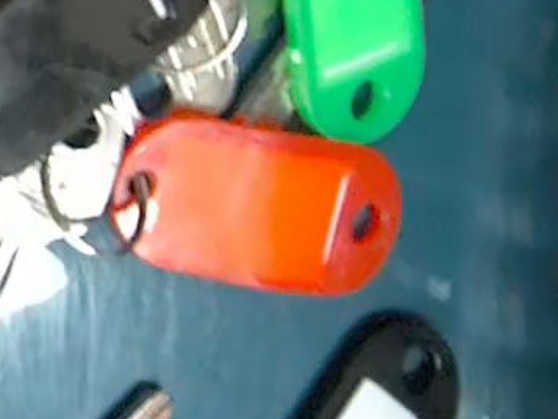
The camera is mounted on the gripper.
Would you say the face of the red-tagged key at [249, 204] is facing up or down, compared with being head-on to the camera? down
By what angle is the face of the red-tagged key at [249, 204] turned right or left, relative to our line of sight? right by 37 deg
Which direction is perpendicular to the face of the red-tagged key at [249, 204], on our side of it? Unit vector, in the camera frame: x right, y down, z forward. [0.59, 0.30, -0.75]
